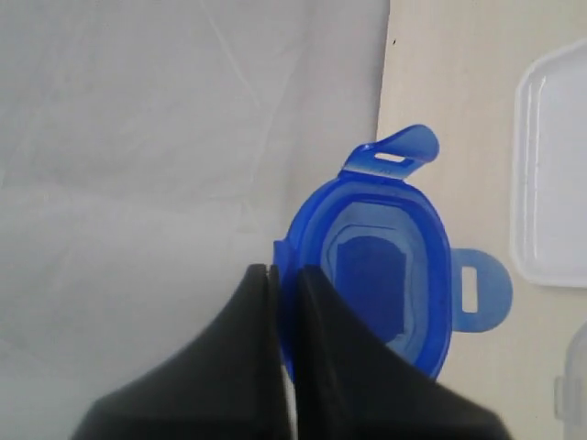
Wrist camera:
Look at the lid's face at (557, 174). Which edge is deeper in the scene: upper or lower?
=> The upper edge
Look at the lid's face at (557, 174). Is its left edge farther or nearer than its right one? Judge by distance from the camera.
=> Farther
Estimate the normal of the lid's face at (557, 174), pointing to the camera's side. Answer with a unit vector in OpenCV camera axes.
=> [-0.92, -0.13, -0.38]
